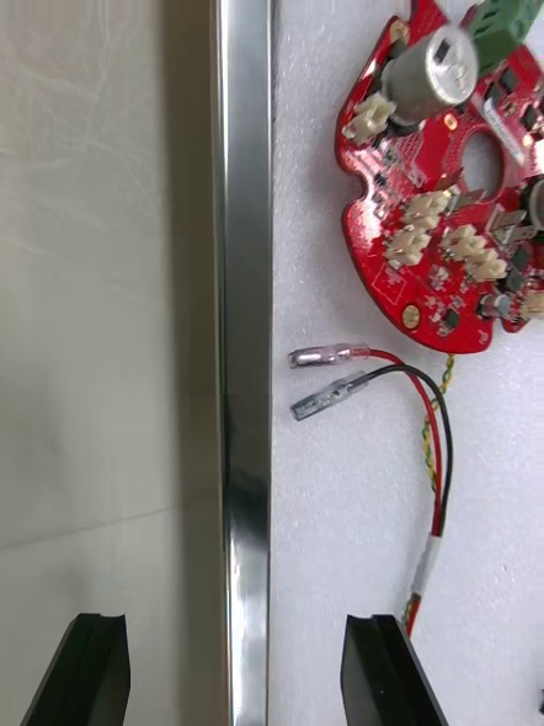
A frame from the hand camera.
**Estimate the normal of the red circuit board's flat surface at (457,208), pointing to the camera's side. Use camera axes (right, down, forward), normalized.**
(0.47, 0.07, -0.88)

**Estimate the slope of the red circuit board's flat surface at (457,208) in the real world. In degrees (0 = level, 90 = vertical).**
7°

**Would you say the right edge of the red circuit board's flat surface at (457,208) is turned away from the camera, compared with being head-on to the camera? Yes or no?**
yes

